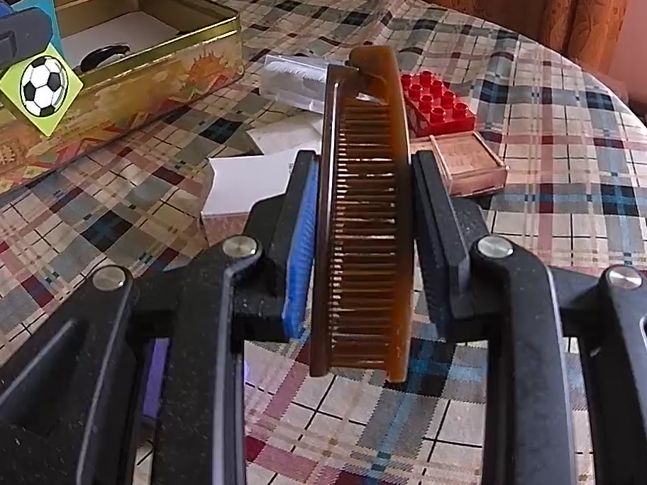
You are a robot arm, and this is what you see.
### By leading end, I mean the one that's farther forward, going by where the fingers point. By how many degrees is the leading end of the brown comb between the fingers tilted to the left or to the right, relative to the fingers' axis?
1 deg to the right

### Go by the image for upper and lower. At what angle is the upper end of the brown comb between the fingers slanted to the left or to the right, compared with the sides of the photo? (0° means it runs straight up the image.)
1 deg to the right

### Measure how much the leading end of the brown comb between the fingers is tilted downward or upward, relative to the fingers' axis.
29 deg upward

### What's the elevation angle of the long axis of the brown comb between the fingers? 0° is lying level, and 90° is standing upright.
20 deg

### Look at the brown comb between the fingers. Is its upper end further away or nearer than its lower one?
further away

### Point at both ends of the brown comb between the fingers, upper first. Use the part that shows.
x=367, y=46 and x=361, y=381

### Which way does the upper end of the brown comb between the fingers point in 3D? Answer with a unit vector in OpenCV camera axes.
x=0.07, y=-0.93, z=0.36

